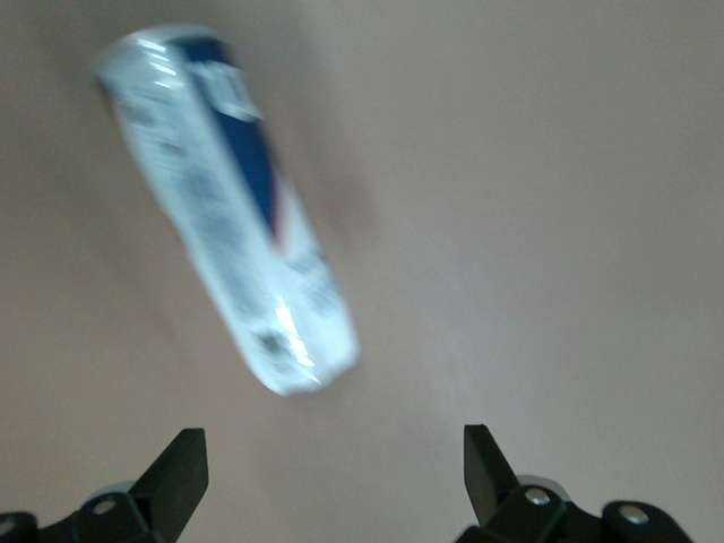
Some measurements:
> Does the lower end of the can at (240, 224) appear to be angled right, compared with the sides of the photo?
yes
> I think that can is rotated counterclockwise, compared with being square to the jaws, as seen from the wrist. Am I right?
yes
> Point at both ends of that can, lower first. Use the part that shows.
(325, 385) and (138, 31)
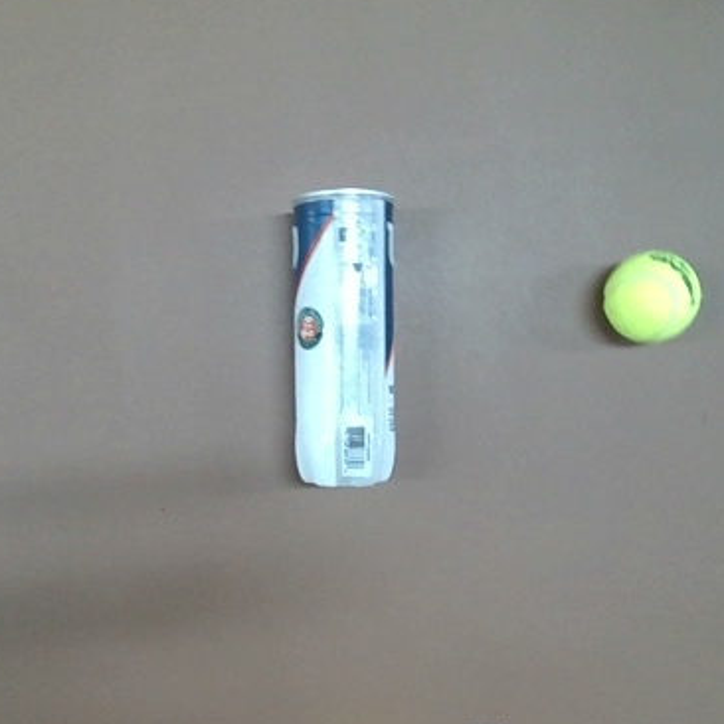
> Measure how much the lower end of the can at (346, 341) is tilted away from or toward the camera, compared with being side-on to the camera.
toward by 2 degrees
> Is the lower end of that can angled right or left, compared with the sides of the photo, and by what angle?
0 degrees
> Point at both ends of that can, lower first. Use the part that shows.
(347, 485) and (345, 189)
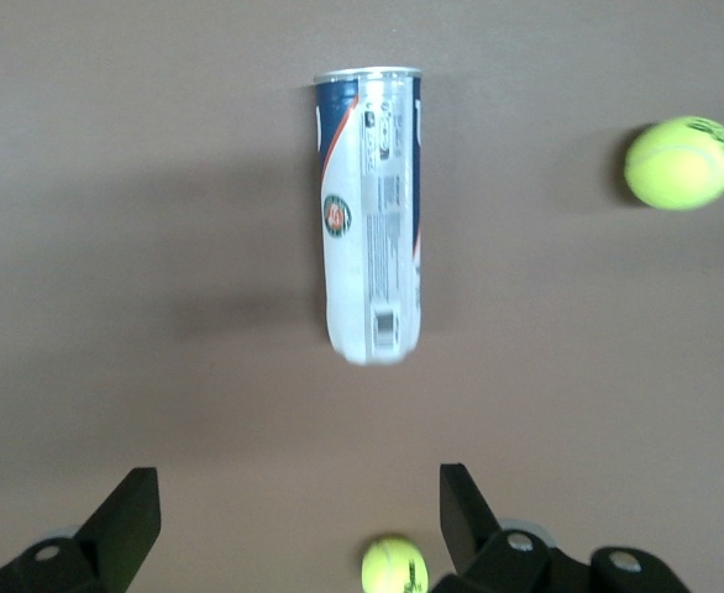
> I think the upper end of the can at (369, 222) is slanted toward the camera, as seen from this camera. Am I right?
yes
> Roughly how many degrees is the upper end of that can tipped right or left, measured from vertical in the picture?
left by 1 degree
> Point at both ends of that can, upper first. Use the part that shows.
(367, 67) and (371, 364)
